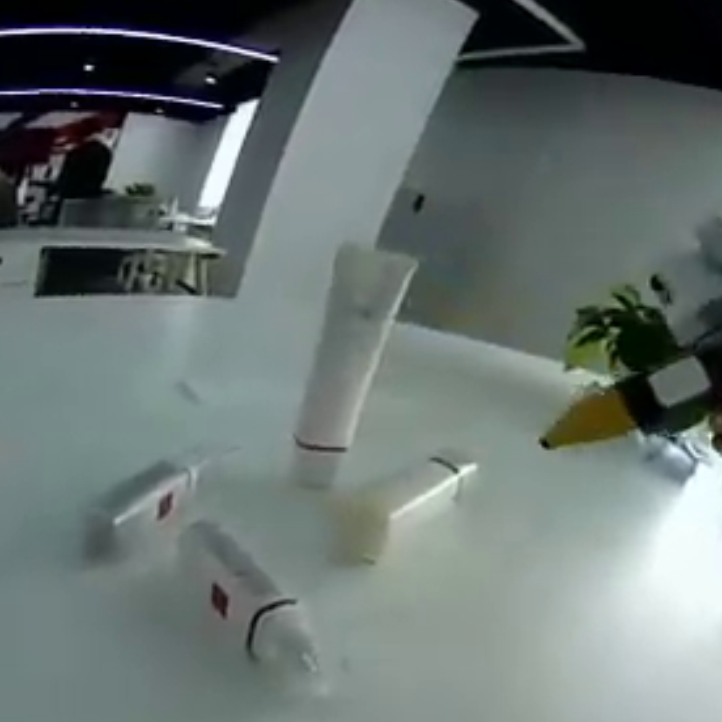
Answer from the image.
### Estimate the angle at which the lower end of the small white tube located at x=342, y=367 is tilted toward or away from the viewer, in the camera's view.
away from the viewer by 13°

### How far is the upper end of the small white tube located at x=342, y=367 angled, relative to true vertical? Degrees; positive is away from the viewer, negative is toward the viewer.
2

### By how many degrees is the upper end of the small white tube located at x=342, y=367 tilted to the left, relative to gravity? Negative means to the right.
0

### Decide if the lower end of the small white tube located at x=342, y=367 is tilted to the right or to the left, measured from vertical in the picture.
to the left

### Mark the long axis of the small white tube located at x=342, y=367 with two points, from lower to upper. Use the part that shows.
x=310, y=486 and x=380, y=250

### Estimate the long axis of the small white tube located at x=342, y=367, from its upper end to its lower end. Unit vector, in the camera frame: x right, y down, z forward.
x=-0.27, y=0.94, z=0.19

